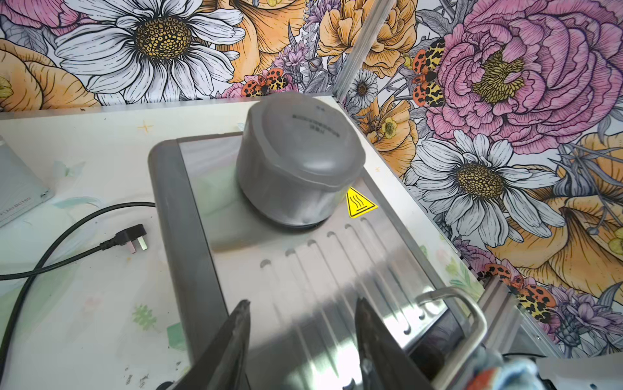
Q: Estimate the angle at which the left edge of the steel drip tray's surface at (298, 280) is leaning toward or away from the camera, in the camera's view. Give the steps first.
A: Normal (right, down, forward): [0.34, -0.56, -0.75]
Result: toward the camera by 18 degrees
